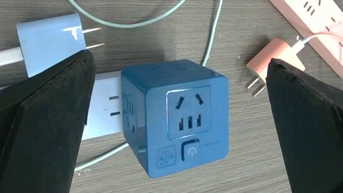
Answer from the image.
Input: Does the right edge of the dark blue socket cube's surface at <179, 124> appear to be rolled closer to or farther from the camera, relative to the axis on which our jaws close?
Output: Farther from the camera
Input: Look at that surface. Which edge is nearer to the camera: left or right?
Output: The left edge
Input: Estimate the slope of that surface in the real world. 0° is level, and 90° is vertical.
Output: 1 degree
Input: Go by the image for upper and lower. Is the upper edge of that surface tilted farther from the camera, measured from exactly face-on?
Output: No
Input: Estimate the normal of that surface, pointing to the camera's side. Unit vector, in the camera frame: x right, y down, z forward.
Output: (0.39, 0.28, -0.88)
